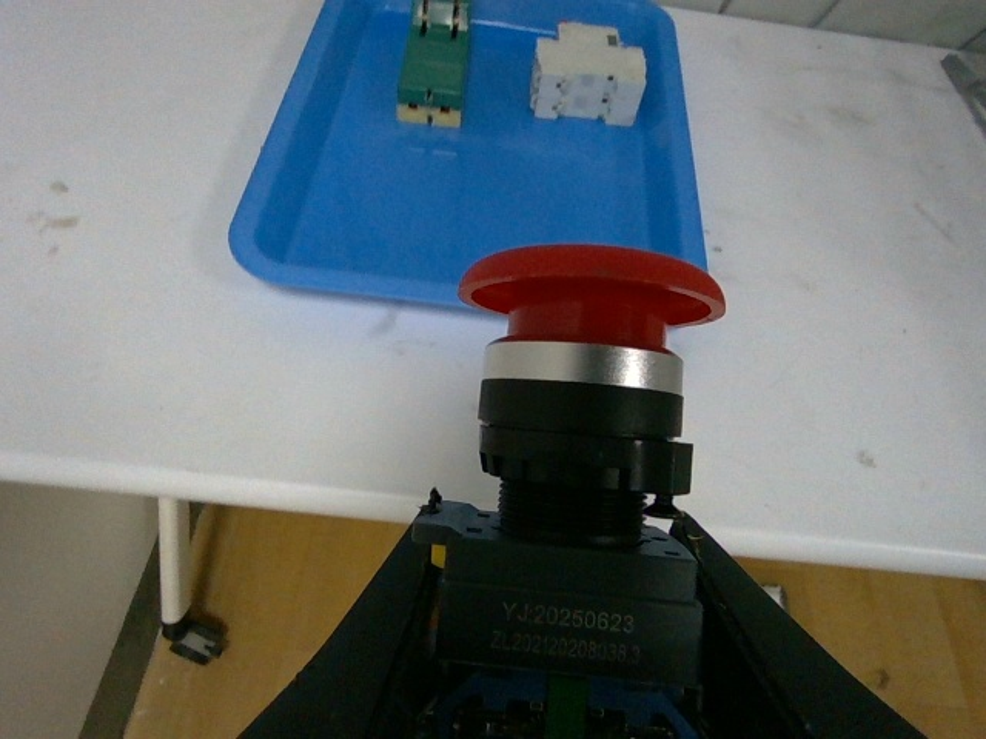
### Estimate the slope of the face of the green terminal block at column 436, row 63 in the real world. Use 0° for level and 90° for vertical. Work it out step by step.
Normal (right, down, forward): x=0.08, y=-0.46, z=-0.89
Up: x=0.10, y=-0.50, z=-0.86
Result: 3 deg

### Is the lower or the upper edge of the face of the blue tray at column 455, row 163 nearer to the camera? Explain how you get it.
Normal (right, down, forward): x=0.11, y=-0.49, z=-0.86
Result: the lower edge

